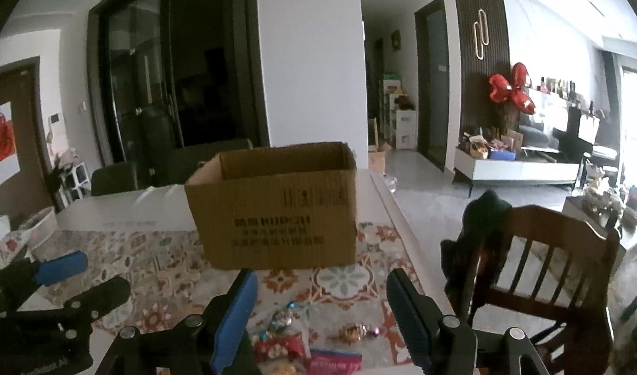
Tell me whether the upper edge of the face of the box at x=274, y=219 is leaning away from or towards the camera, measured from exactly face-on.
towards the camera
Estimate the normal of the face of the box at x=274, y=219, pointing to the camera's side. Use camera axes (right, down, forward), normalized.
[-0.01, 0.43, -0.90]
